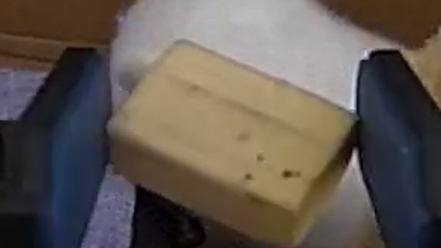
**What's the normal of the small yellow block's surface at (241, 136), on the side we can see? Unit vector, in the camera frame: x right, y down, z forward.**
x=-0.02, y=-0.48, z=-0.88

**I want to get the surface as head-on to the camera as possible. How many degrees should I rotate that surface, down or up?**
Turn it 28° down

